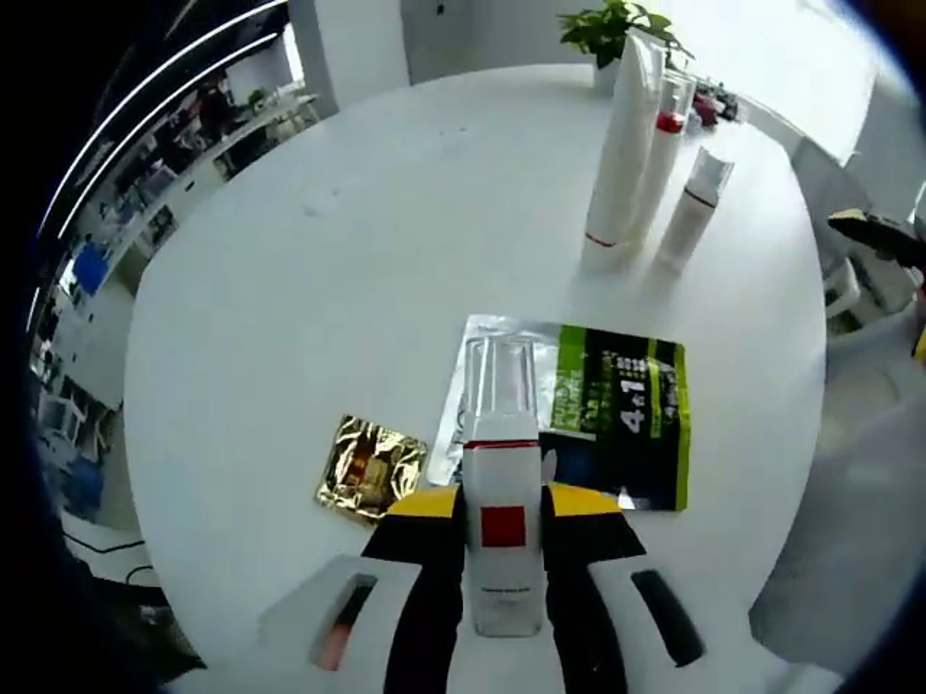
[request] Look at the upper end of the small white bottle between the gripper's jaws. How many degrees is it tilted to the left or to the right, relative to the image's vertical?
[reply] 1° left
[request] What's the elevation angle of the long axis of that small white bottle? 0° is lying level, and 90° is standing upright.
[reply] 5°
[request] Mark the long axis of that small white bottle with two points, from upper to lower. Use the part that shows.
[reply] 501,336 and 505,637
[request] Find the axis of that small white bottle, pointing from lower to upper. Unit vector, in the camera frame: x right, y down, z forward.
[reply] [0.03, -0.91, 0.41]
